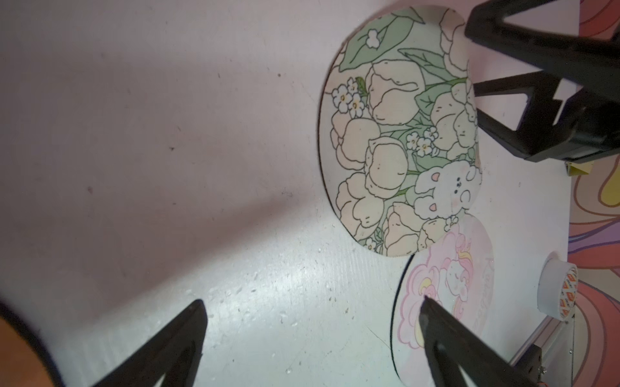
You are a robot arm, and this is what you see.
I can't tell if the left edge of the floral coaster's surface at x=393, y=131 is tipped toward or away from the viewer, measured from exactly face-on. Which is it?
Toward the viewer

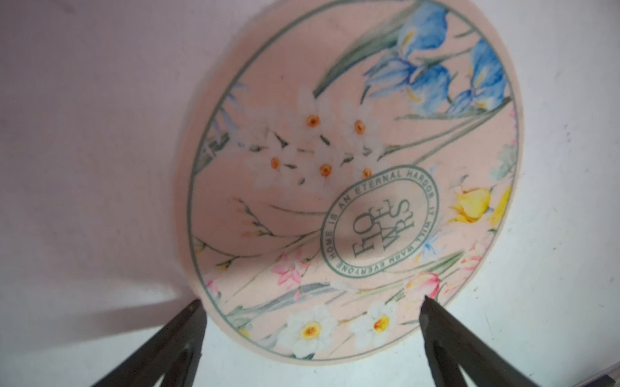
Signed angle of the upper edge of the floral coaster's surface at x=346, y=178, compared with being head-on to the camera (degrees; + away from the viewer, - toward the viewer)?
-19

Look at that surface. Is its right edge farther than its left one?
Yes

